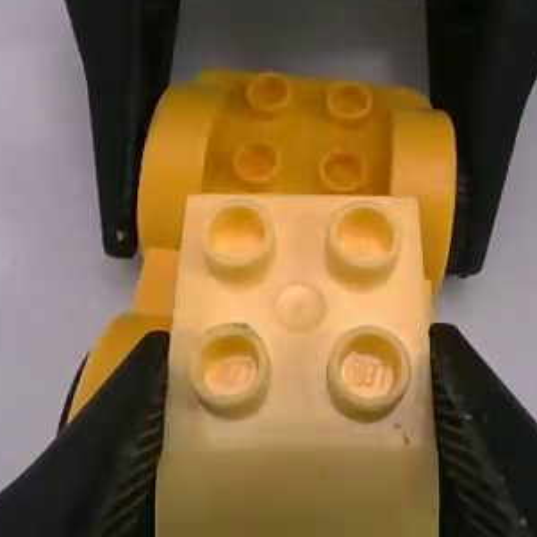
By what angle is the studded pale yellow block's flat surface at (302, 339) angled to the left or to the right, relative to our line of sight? 0°.
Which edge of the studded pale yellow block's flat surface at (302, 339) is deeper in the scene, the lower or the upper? Upper.
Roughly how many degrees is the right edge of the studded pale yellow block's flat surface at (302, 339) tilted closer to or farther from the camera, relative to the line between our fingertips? 0°.
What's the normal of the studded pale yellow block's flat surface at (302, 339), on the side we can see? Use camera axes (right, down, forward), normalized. [-0.04, -0.43, -0.90]
